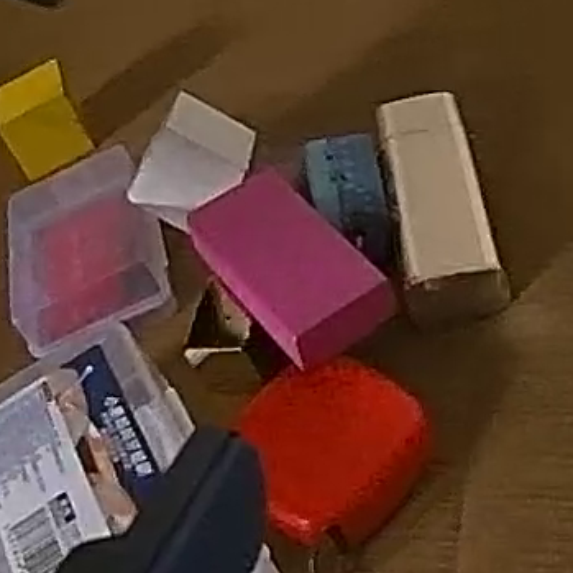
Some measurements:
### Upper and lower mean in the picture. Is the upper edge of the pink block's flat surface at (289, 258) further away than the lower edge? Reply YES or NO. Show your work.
Normal (right, down, forward): (-0.26, -0.65, -0.72)
Result: YES

